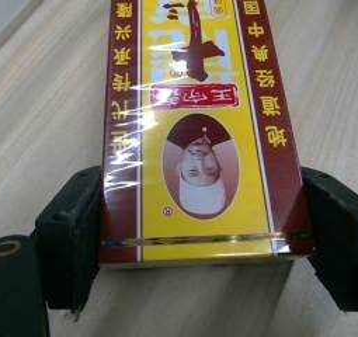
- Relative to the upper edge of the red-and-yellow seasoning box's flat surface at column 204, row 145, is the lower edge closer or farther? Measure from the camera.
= closer
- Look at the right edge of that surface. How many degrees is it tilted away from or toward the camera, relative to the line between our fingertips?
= 0°
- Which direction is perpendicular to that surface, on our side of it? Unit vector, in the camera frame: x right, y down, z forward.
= (0.02, -0.34, -0.94)
